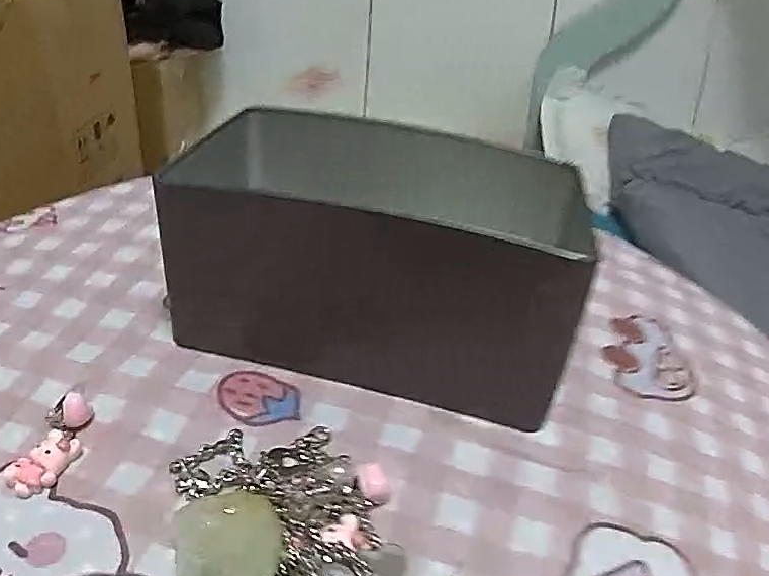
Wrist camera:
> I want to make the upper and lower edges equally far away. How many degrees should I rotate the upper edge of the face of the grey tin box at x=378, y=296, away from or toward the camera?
Turn it 31 degrees away from the camera
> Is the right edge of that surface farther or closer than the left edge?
Closer
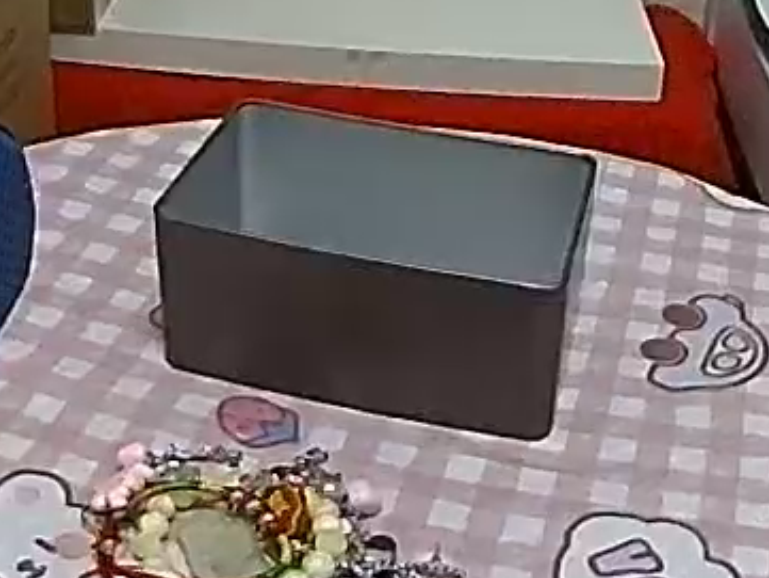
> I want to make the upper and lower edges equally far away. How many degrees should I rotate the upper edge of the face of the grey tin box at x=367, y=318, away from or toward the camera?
Turn it 36 degrees away from the camera
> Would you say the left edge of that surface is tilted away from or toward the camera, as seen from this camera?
Away from the camera
